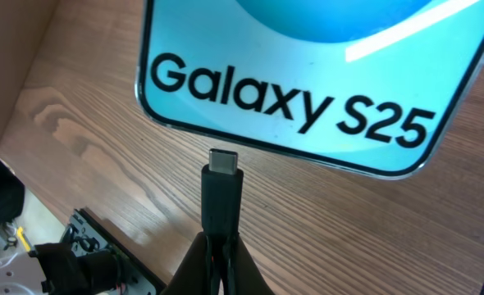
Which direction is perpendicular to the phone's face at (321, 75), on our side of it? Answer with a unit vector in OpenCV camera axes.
[-0.08, 0.24, -0.97]

